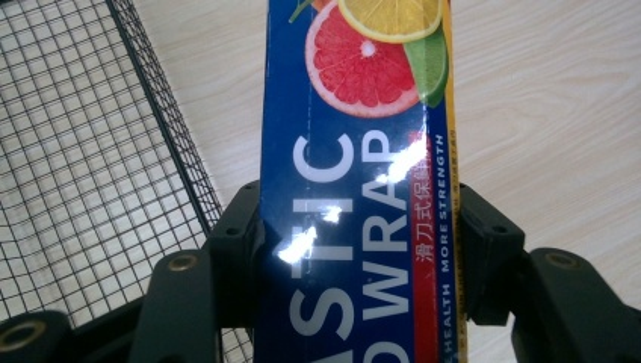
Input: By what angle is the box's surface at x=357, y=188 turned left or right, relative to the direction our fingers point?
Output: 3 deg left
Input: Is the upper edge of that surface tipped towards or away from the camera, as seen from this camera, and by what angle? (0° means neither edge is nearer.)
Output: 5 deg away
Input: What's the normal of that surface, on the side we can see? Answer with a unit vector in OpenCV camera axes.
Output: [-0.04, -0.12, -0.99]
